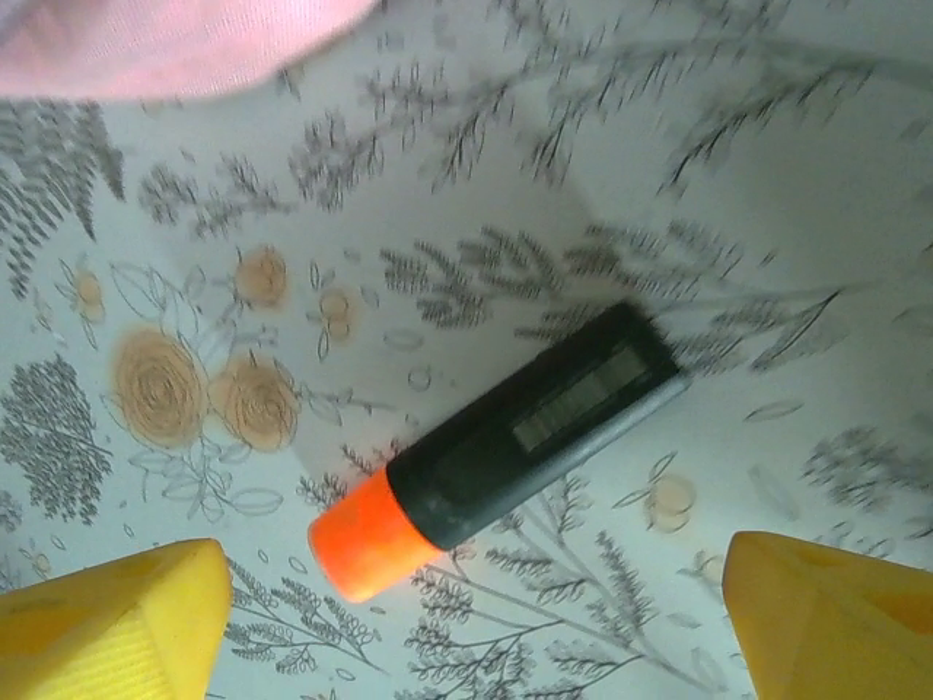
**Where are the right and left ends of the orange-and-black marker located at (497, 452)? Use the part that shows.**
(664, 339) and (322, 569)

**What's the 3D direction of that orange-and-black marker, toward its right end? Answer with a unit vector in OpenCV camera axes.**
[0.76, -0.58, -0.29]

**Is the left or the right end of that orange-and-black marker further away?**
the left end

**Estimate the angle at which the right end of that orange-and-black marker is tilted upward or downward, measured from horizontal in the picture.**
34° upward

